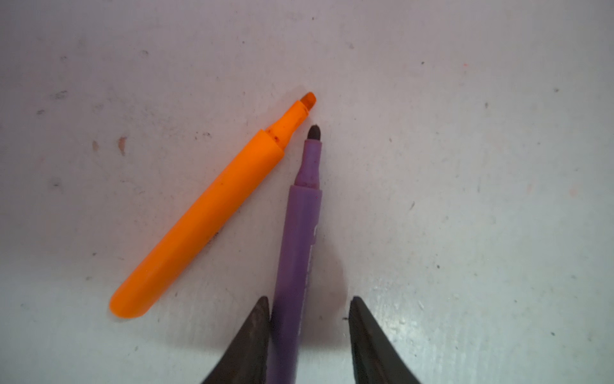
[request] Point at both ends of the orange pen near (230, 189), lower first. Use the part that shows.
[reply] (119, 317) and (313, 94)
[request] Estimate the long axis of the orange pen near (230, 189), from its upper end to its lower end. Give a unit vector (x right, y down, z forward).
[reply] x=-0.68, y=0.73, z=0.02
